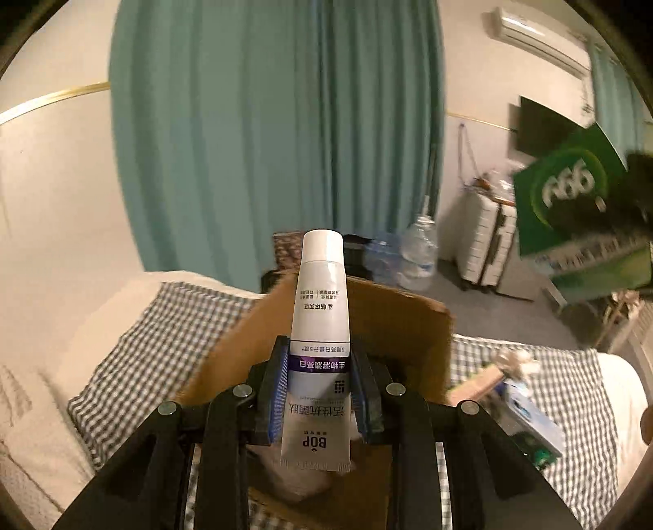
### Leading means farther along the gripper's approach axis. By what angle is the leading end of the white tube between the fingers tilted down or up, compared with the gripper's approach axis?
Up by 53°.

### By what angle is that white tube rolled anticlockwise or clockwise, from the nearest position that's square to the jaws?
Clockwise by 3°.

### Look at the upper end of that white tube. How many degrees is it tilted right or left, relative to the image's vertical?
Right by 2°.

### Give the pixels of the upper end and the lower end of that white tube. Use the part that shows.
(323, 230) and (314, 470)

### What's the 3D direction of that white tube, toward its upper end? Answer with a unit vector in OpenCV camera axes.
[0.02, -0.91, 0.42]

